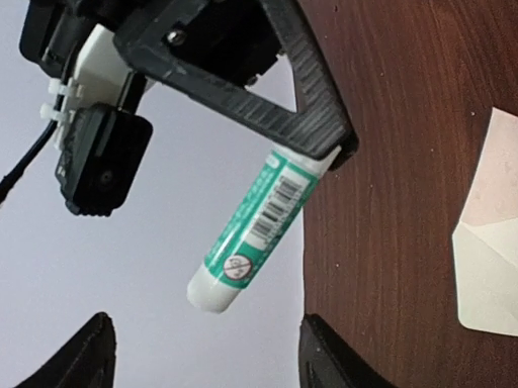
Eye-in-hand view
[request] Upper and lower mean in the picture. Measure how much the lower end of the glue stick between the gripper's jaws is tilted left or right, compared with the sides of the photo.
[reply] 36 degrees left
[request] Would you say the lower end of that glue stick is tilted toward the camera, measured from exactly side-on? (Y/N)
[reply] N
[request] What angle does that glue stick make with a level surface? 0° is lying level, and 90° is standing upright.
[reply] 29 degrees
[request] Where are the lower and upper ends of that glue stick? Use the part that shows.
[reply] (196, 307) and (320, 135)
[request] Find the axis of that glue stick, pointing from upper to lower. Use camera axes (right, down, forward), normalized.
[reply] [-0.56, 0.81, 0.19]
